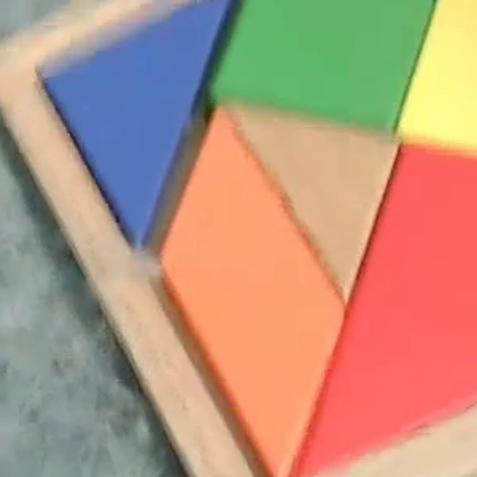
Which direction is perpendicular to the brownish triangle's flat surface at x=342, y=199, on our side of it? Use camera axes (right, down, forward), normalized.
[0.02, -0.44, -0.90]
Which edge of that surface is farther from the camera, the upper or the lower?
upper
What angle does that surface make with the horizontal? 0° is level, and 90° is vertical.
4°
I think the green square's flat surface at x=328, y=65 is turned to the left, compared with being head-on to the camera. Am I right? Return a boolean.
false
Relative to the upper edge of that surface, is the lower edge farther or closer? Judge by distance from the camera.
closer
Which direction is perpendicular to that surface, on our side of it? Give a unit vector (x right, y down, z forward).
[0.10, -0.43, -0.90]
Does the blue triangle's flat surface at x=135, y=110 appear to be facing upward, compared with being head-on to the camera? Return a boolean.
true
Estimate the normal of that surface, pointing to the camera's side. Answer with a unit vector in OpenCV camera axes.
[0.08, -0.44, -0.90]
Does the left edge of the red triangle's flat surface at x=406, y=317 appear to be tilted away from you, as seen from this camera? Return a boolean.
false
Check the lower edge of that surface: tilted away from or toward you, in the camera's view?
toward
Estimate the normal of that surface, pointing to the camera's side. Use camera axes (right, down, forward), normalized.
[0.08, -0.41, -0.91]
